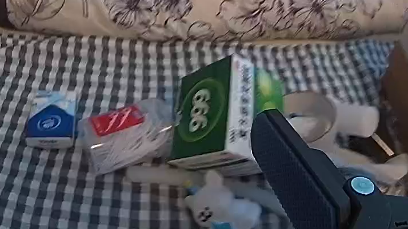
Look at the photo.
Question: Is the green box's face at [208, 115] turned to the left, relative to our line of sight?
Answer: yes

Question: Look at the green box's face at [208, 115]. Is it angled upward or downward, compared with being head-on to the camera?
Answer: up

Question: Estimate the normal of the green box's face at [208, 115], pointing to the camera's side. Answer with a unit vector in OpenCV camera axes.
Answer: (-0.72, -0.31, -0.62)

